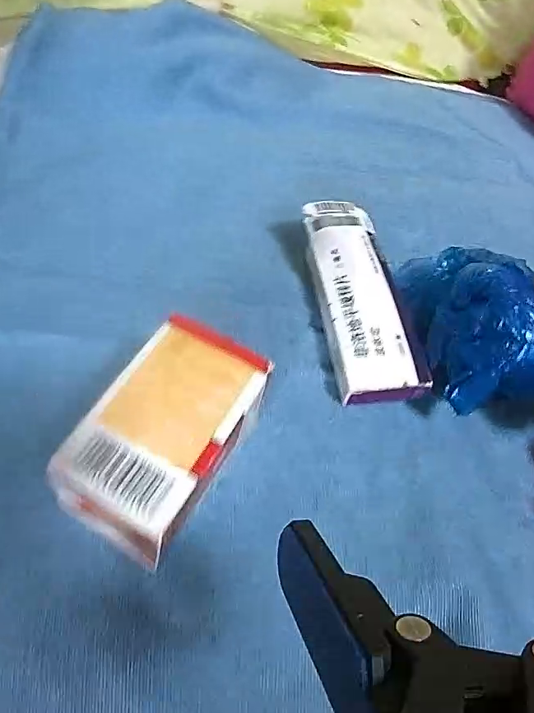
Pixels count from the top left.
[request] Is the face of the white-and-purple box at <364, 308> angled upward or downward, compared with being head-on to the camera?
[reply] upward
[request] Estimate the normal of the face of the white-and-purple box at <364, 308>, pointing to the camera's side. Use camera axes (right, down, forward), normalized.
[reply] (0.07, -0.50, -0.87)
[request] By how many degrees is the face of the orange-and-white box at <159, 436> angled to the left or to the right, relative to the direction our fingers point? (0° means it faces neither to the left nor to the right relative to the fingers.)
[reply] to the left by 5 degrees
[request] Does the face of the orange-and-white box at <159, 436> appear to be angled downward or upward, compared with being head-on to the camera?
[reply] upward
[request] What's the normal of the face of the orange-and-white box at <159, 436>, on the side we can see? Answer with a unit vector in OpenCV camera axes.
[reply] (0.19, -0.55, -0.81)
